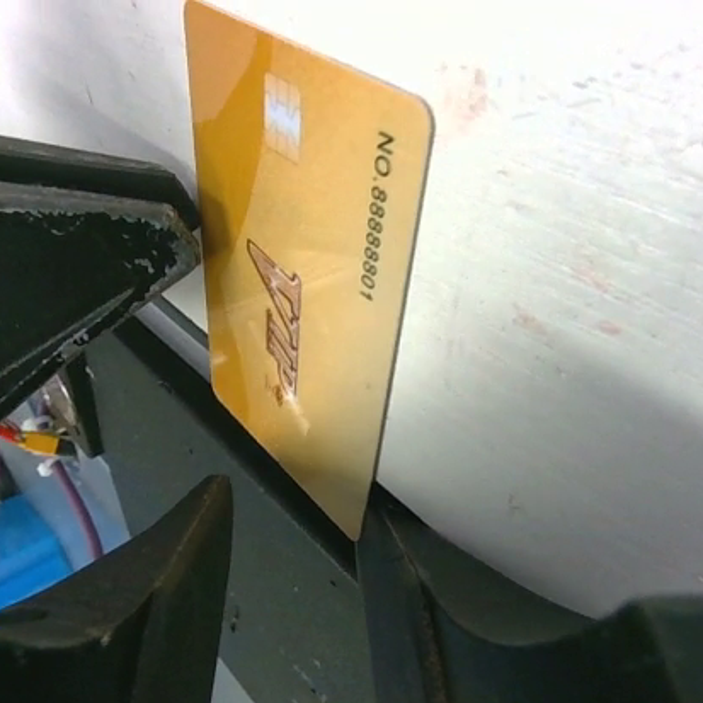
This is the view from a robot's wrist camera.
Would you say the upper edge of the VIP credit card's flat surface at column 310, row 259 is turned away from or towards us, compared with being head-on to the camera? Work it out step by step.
Normal (right, down, forward): [-0.75, 0.37, -0.55]
Result: towards us
